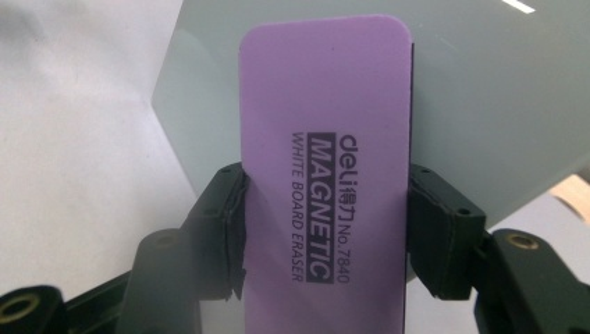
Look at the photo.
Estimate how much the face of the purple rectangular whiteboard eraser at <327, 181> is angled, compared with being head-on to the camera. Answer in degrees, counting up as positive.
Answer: -5
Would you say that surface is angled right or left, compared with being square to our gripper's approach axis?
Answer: left
